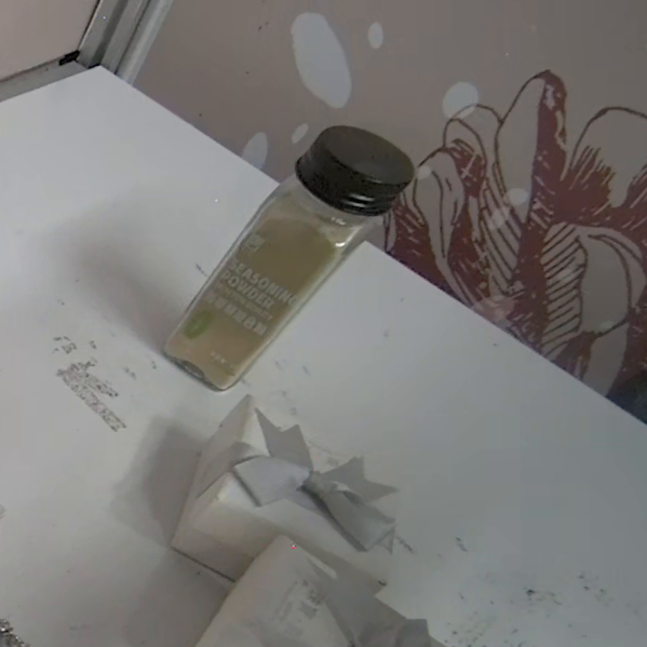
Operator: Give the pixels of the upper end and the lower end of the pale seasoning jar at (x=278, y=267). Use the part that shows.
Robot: (x=384, y=138) and (x=191, y=374)
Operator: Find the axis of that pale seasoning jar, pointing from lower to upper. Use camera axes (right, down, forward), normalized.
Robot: x=0.58, y=-0.72, z=-0.37
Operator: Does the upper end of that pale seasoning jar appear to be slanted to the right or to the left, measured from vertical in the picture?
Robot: right
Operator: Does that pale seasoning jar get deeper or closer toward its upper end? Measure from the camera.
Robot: closer
